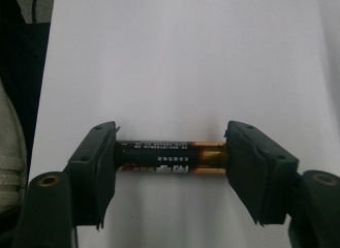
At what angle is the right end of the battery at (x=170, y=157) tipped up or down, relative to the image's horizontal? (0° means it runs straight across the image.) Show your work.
Ends: right (x=227, y=159); left (x=114, y=155)
Result: 2 deg down
